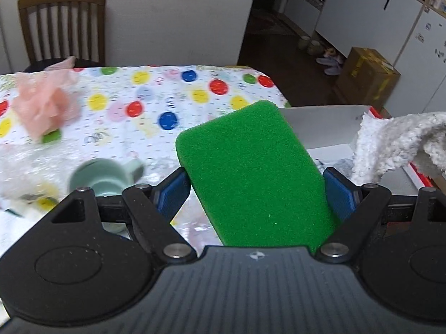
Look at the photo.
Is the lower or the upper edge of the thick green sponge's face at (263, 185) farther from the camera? The upper edge.
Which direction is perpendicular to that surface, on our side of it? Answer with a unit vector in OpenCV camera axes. [-0.02, -0.31, -0.95]
